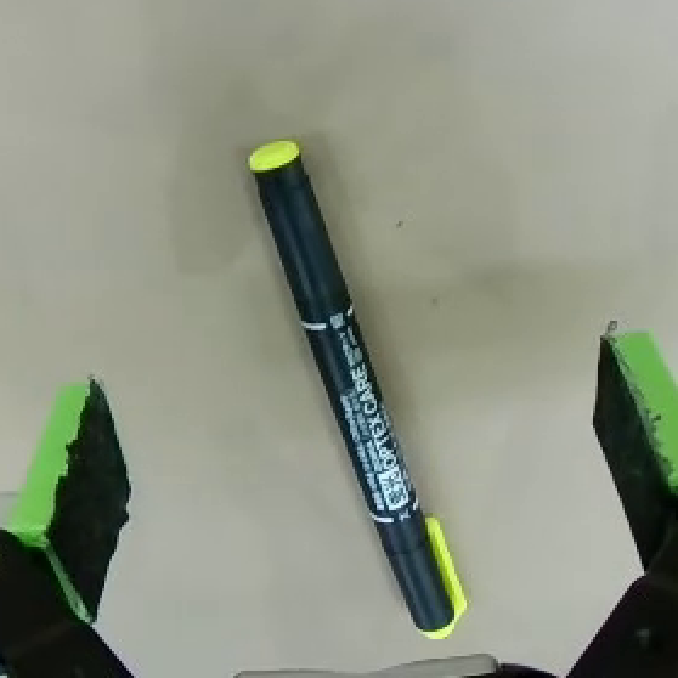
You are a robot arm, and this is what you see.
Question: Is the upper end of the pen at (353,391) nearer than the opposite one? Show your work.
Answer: Ends: upper (263,145); lower (445,635)
Axis, lower to upper (right, down, forward): x=-0.30, y=-0.82, z=-0.49
Result: Yep

